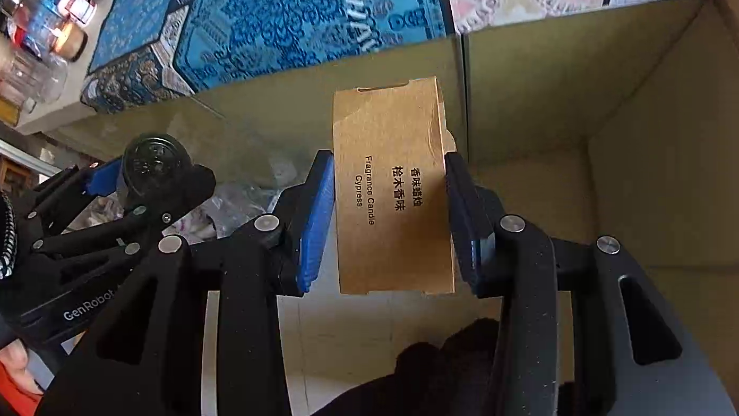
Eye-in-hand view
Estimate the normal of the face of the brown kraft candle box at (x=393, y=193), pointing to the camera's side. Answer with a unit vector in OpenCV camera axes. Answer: (-0.22, 0.02, -0.98)
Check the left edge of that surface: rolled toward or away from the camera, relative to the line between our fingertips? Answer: away from the camera
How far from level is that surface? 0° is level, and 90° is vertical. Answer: 7 deg
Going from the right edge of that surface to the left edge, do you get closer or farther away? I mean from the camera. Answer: farther away
